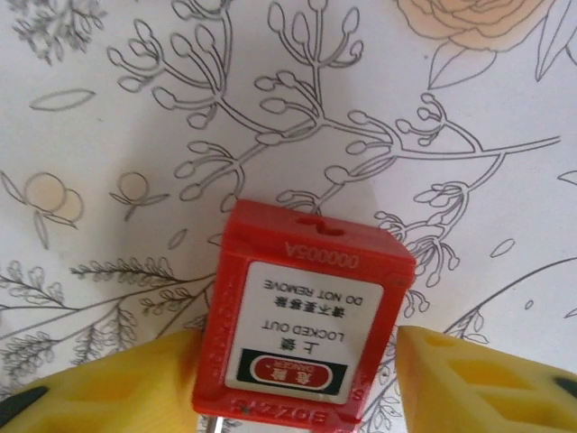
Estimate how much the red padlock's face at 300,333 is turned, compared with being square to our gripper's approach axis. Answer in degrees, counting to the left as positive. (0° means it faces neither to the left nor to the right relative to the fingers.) -1
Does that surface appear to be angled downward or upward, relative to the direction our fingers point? Up
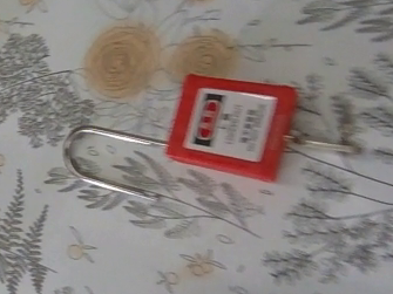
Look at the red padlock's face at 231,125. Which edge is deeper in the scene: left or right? Left
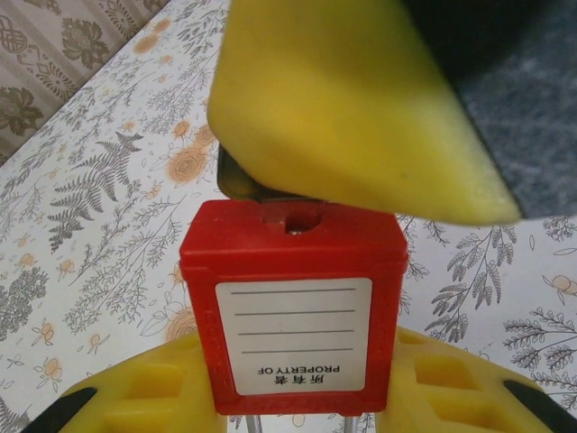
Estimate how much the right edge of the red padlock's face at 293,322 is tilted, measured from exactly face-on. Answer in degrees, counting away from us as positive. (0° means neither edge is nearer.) 0
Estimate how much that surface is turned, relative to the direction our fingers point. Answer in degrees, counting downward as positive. 0
